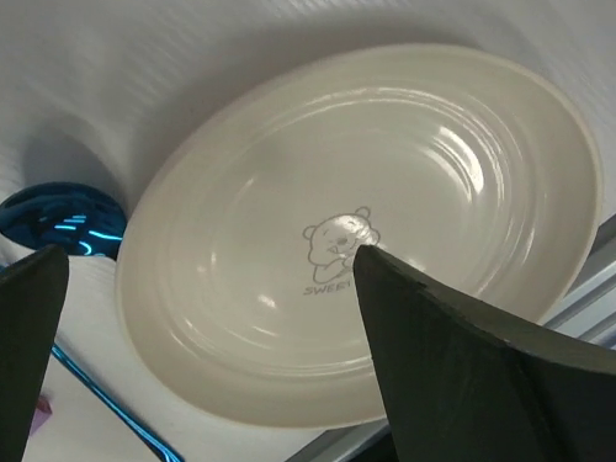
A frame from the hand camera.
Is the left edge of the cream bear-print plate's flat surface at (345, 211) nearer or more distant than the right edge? nearer
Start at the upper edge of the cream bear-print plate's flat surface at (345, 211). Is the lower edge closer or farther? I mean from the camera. farther
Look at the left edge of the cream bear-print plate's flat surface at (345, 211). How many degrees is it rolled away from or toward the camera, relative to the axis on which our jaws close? 8° toward
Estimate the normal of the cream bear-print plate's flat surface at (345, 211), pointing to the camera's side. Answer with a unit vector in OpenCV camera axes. x=0.28, y=0.59, z=-0.76
